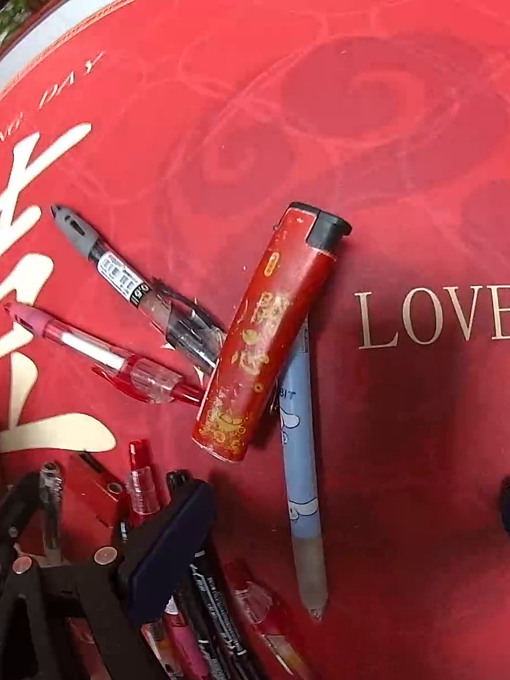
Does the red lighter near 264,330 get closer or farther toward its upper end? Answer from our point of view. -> Closer.
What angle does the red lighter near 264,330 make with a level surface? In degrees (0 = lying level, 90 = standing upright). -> 4°.
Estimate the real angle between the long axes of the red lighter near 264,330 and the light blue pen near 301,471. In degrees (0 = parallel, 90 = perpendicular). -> 28°.
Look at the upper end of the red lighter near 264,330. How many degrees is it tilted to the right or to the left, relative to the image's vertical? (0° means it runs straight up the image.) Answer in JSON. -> {"direction": "right", "degrees": 25}
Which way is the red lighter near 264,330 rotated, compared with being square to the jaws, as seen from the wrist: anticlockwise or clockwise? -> Clockwise.
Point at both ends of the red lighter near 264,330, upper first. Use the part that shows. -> 326,210 and 212,455
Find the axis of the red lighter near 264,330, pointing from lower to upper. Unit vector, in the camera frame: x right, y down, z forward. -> [0.40, -0.89, -0.20]
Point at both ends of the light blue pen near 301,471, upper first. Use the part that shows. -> 294,319 and 315,620
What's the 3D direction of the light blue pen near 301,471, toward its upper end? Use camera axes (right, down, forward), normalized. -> [-0.03, -1.00, 0.00]
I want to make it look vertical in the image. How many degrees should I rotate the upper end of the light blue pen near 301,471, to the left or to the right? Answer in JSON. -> {"turn": "right", "degrees": 4}
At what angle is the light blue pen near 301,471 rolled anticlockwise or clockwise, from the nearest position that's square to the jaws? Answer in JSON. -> {"direction": "anticlockwise", "degrees": 1}
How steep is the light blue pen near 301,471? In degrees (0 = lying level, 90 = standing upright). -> 2°.
